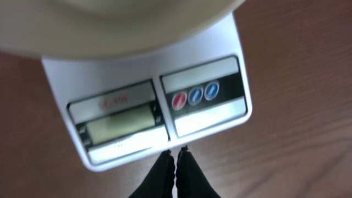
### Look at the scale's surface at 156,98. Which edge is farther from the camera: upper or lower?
Lower

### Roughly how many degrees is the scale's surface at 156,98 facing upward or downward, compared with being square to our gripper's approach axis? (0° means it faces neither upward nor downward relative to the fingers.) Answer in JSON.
{"direction": "up", "degrees": 17}

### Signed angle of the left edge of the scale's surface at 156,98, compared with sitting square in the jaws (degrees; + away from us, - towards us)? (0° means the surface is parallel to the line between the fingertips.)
-10

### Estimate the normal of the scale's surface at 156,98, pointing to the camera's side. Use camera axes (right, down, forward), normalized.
(0.16, 0.15, -0.98)

